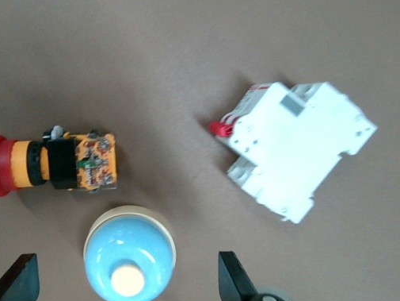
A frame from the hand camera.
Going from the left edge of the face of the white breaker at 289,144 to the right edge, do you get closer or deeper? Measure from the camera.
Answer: Deeper
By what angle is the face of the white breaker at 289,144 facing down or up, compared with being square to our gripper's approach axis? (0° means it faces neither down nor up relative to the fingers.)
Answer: 2° down
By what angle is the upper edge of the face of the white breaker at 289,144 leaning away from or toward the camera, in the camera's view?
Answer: 9° toward the camera
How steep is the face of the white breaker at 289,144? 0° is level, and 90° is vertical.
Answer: 0°
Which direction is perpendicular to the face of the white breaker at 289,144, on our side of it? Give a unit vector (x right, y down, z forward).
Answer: x=0.18, y=0.16, z=-0.97
